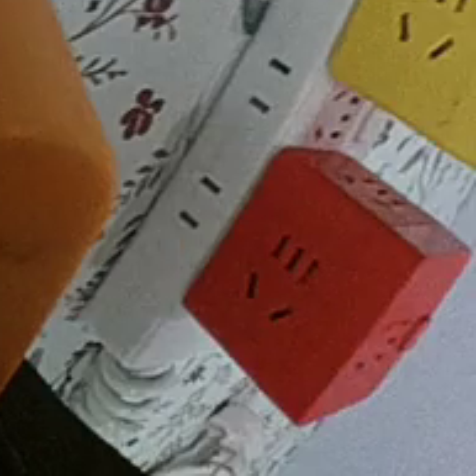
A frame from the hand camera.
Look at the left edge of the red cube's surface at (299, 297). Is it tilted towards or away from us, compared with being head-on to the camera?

Away from us.

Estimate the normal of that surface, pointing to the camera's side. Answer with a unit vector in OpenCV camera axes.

[-0.53, -0.05, -0.84]

